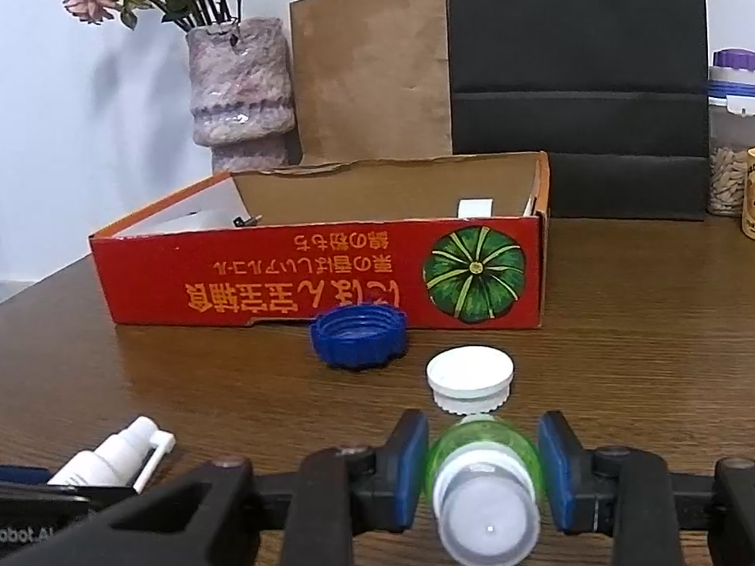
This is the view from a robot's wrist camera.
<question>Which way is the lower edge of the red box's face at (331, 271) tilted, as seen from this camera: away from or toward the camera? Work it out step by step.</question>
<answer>Normal (right, down, forward): (-0.26, 0.43, -0.87)
Result: Away from the camera</answer>
